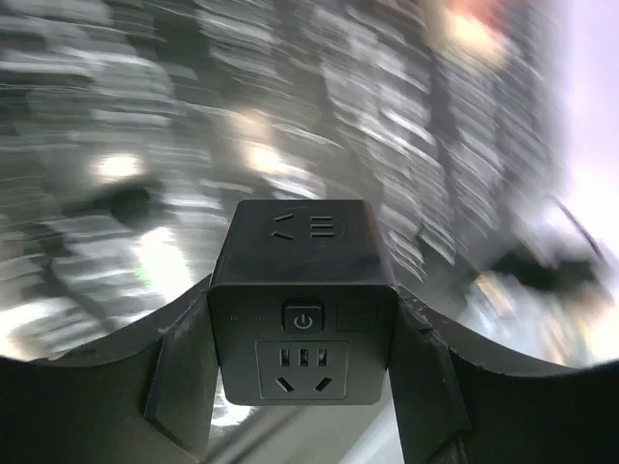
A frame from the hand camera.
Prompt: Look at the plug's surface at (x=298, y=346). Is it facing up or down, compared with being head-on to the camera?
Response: Down.

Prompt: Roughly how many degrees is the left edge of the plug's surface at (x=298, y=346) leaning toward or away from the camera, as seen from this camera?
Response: 2 degrees away.

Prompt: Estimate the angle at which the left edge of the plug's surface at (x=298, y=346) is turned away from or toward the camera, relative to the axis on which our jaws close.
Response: 0 degrees.

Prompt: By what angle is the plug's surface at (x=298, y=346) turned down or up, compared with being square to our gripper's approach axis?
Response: 23 degrees up.

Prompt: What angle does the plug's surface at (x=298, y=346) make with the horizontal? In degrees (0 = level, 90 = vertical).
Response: 39 degrees.

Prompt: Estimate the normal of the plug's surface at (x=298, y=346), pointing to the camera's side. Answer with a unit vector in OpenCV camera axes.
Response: [-0.01, 0.44, -0.90]

